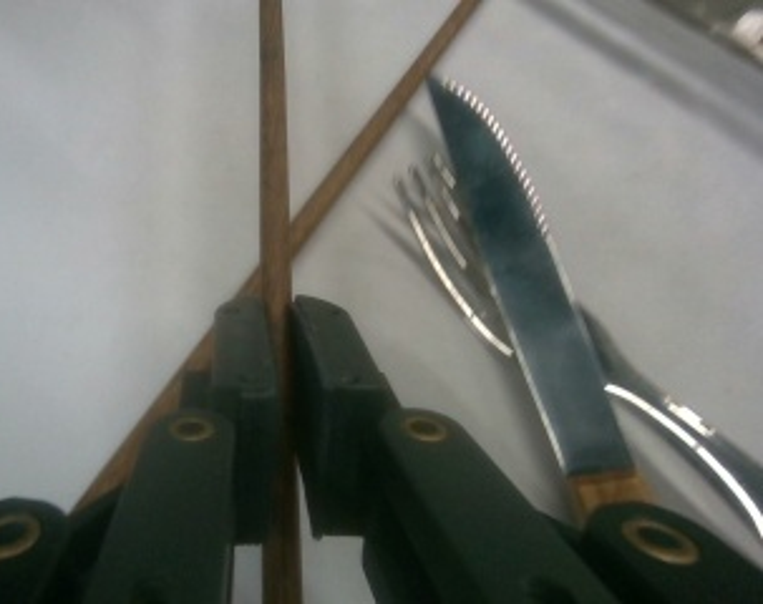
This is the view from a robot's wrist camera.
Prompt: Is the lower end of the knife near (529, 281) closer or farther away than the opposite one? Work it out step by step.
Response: Ends: lower (612, 514); upper (453, 71)
Axis, upper to lower (right, down, forward): (0.22, 0.93, -0.30)
Result: Closer.

